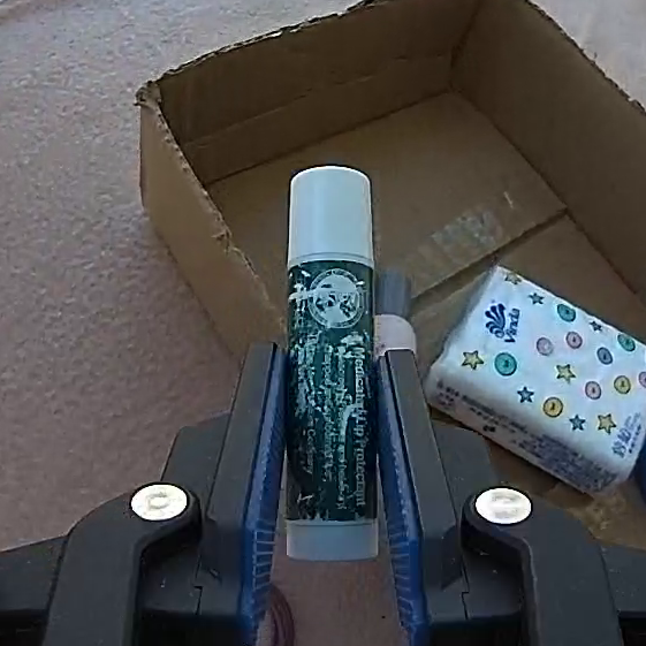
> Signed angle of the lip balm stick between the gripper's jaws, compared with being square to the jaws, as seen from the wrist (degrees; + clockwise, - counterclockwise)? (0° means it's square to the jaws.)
1
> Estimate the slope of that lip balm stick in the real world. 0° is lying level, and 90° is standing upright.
10°
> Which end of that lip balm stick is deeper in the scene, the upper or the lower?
the upper end
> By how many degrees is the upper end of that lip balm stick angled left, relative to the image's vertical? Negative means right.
-1
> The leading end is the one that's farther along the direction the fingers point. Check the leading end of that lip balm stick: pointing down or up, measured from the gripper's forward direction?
up
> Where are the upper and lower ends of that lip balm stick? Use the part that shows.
column 333, row 165 and column 327, row 561
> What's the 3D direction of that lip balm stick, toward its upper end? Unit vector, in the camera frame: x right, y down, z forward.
x=0.02, y=-0.96, z=0.28
